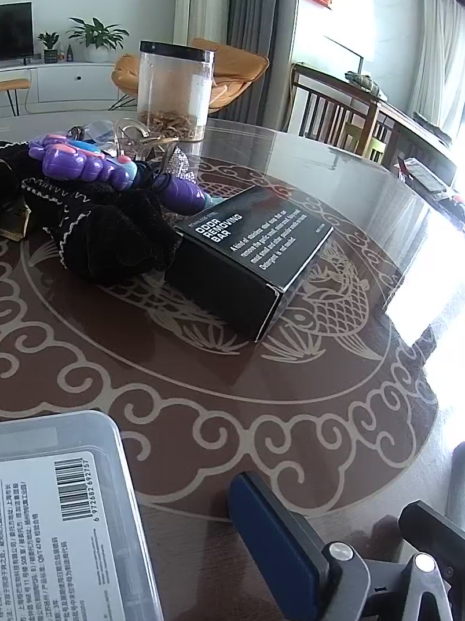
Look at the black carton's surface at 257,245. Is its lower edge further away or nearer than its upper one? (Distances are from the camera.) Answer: Nearer
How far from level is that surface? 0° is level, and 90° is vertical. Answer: 1°
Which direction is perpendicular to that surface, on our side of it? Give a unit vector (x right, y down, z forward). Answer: [0.32, -0.70, -0.64]
